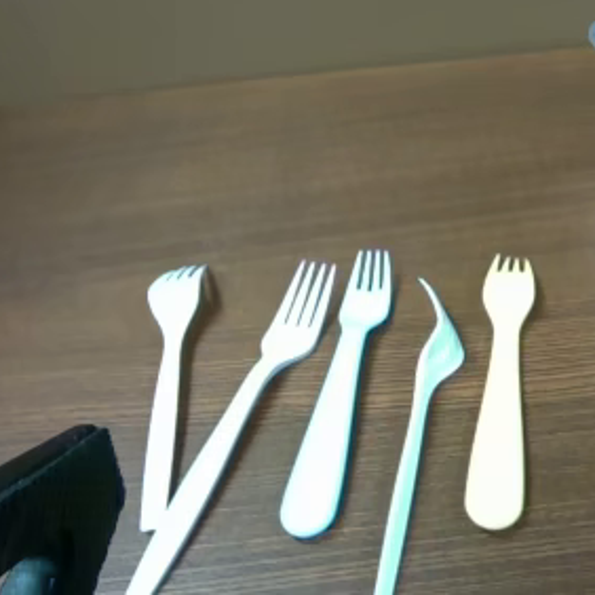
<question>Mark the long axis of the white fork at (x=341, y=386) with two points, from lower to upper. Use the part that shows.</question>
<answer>(x=299, y=537) and (x=379, y=250)</answer>
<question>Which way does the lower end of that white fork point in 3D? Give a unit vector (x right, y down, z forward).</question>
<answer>[-0.26, 0.68, -0.69]</answer>
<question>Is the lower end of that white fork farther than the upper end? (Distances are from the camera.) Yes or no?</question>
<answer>no</answer>
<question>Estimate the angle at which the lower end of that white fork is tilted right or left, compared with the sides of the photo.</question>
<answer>15° left</answer>
